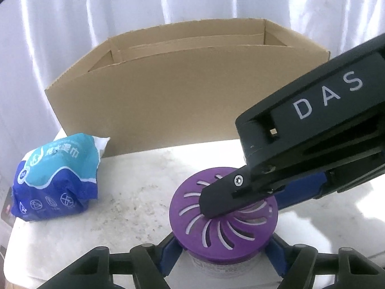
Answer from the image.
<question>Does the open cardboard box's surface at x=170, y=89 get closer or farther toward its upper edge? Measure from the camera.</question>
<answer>Closer.</answer>
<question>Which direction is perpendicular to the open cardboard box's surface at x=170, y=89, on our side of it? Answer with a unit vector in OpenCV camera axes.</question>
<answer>[0.03, 0.64, -0.77]</answer>
